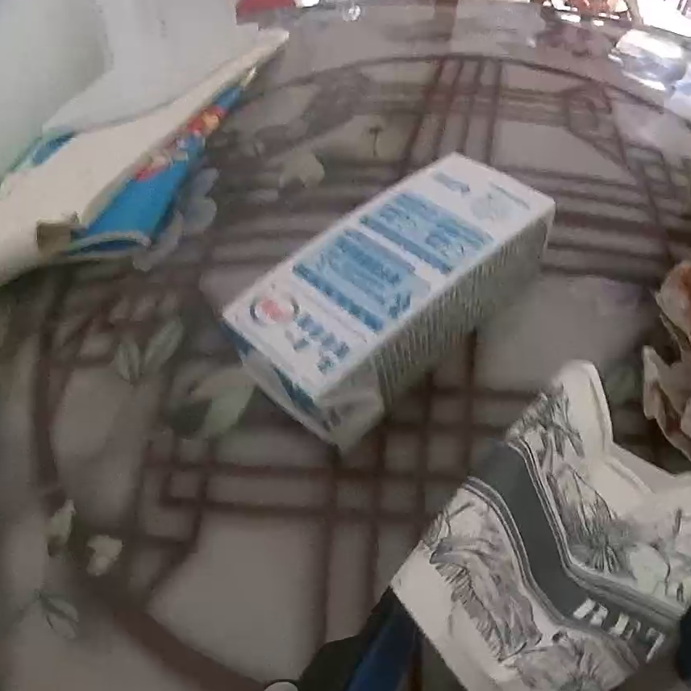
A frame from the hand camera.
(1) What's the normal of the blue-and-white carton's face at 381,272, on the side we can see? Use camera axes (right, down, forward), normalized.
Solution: x=-0.17, y=-0.57, z=-0.80
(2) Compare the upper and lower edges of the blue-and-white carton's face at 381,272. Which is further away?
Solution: upper
